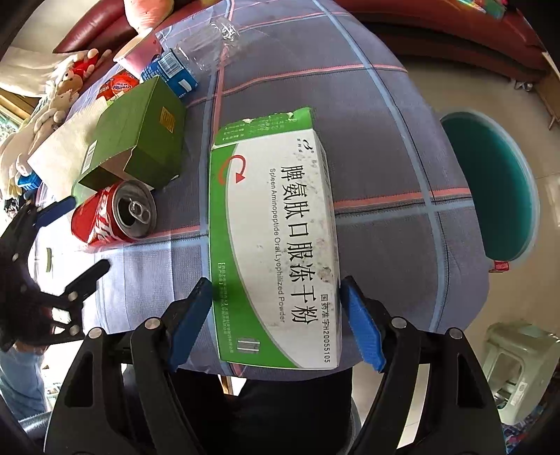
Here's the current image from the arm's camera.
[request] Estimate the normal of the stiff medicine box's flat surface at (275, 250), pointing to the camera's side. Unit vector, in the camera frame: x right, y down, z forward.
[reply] (-0.22, -0.15, -0.96)
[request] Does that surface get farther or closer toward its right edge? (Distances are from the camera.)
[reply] Closer
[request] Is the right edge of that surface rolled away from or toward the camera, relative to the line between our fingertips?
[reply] Toward the camera
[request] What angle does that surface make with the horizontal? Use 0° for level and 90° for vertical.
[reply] 3 deg
